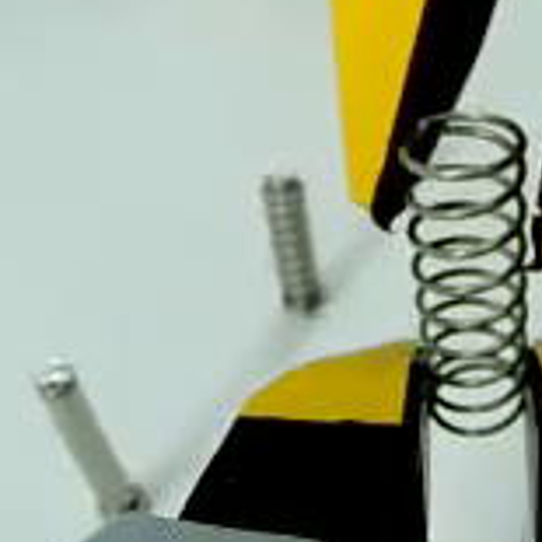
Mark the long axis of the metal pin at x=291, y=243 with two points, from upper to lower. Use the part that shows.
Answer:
x=280, y=172 and x=303, y=313
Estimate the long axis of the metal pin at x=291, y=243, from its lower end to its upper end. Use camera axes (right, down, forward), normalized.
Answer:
x=-0.14, y=-0.77, z=-0.63
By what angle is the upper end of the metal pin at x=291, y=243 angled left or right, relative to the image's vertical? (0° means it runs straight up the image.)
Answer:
left by 9 degrees
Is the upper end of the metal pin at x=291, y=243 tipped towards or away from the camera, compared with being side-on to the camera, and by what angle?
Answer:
towards the camera by 37 degrees
